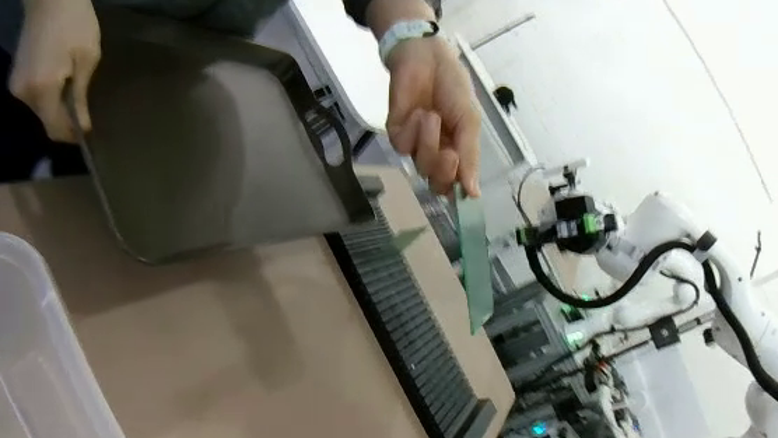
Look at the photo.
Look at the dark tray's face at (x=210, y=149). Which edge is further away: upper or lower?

Upper.

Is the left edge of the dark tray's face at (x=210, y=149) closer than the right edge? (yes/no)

Yes.

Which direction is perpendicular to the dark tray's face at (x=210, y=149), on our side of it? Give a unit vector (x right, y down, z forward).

[0.76, -0.50, -0.41]

